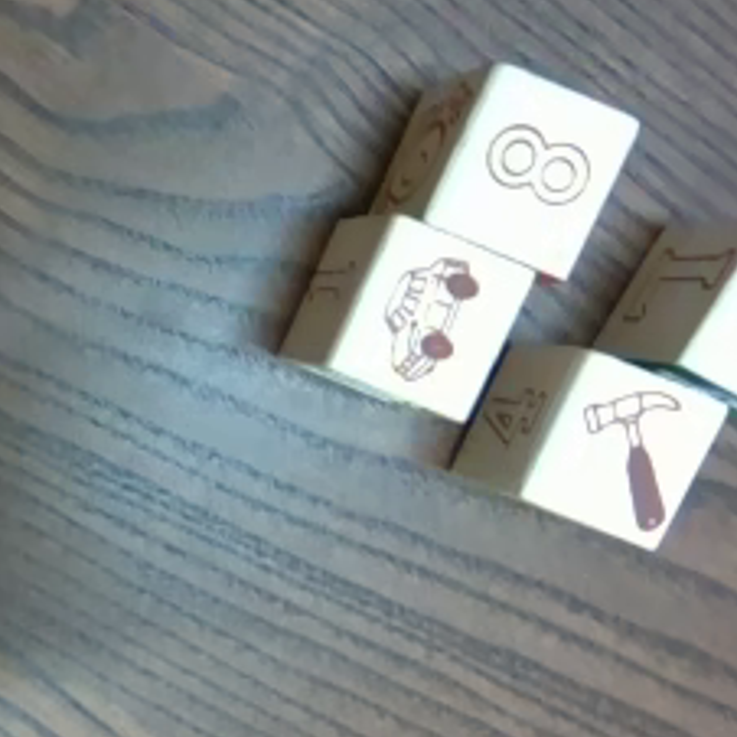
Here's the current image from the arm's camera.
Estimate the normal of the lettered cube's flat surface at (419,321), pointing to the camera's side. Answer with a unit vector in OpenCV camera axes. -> x=0.38, y=0.07, z=-0.92
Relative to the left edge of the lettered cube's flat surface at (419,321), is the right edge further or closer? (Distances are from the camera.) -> further
